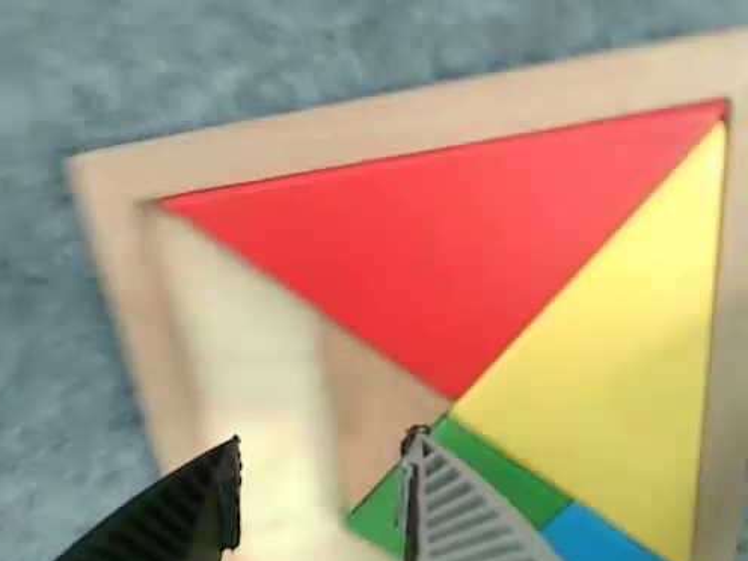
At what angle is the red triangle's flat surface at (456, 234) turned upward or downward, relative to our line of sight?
Downward by 16 degrees
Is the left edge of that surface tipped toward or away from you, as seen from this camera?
Toward me
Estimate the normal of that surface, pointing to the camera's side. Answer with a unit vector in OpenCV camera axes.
[0.09, 0.32, -0.94]
